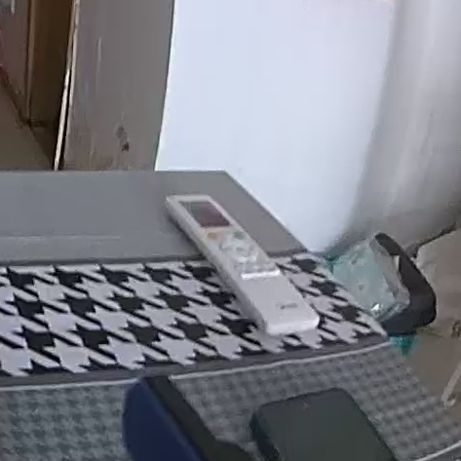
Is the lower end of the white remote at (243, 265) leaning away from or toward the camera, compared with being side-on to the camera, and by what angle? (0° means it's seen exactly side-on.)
46° toward the camera.
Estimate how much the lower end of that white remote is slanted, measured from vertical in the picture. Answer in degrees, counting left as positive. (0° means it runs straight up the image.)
-39
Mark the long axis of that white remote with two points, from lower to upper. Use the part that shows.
(305, 345) and (177, 187)
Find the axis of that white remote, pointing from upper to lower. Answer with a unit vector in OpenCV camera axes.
[0.47, 0.49, -0.73]
